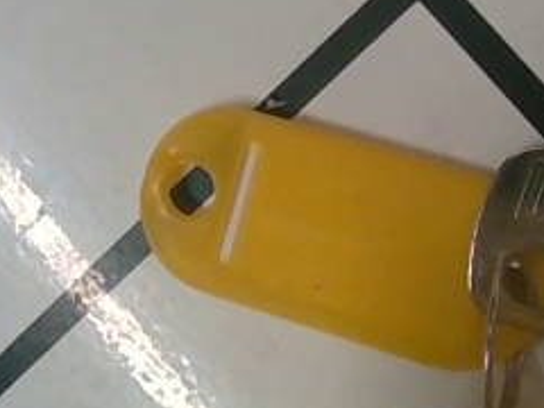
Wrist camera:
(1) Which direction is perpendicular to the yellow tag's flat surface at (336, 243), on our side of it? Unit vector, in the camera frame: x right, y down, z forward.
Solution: x=-0.33, y=0.12, z=-0.94
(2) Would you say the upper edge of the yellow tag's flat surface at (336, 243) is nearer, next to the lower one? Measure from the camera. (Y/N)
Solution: Y
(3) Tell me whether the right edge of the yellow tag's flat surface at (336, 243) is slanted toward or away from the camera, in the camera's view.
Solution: toward the camera
